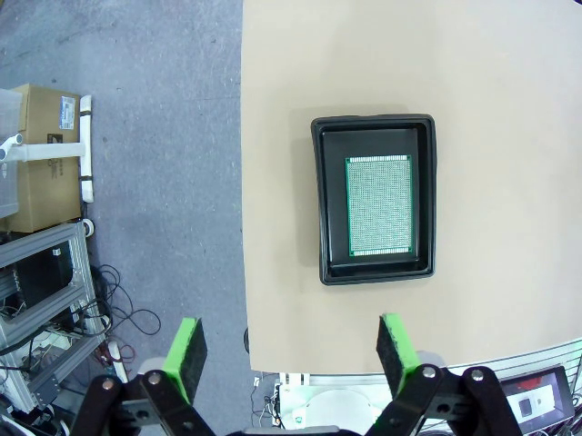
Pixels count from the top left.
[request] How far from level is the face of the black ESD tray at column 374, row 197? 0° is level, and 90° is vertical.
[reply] 0 degrees
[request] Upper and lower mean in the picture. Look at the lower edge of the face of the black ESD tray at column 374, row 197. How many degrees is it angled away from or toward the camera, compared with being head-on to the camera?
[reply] away from the camera by 8 degrees
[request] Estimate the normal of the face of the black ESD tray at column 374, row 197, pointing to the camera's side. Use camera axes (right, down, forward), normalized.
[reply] [-0.06, 0.20, -0.98]
